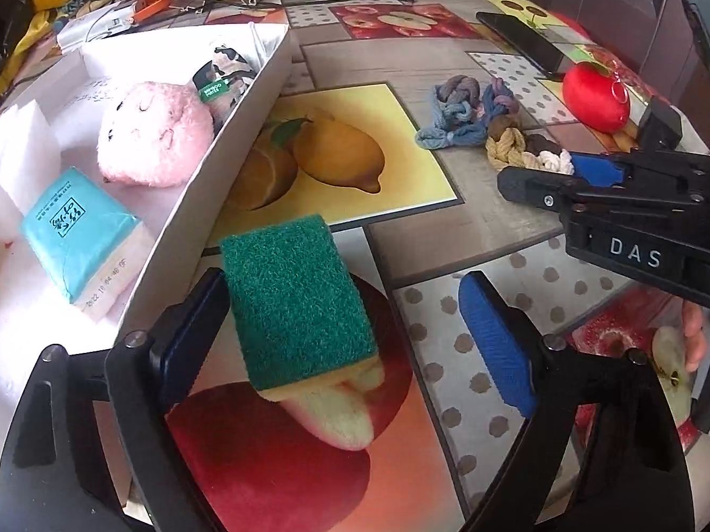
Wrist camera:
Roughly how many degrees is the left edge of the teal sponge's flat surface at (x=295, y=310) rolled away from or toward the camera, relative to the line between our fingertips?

0°

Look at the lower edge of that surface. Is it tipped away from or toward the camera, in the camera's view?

toward the camera

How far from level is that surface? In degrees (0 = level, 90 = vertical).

1°

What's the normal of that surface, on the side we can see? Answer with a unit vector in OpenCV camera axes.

(0.04, -0.46, -0.89)

